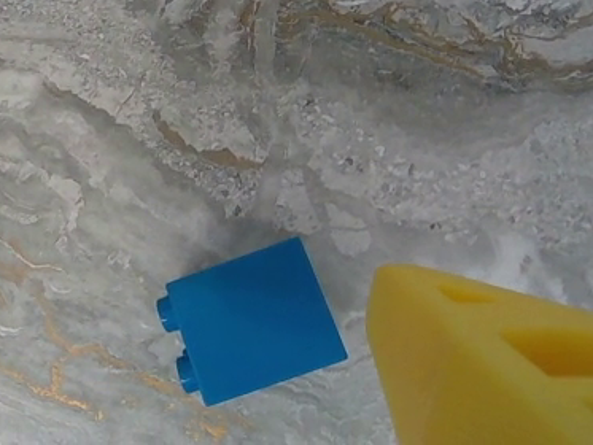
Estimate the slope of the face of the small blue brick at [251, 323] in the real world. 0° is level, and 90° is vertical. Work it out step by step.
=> Normal (right, down, forward): x=0.05, y=-0.06, z=-1.00
Up: x=0.07, y=-0.05, z=-1.00
Result: 2°.
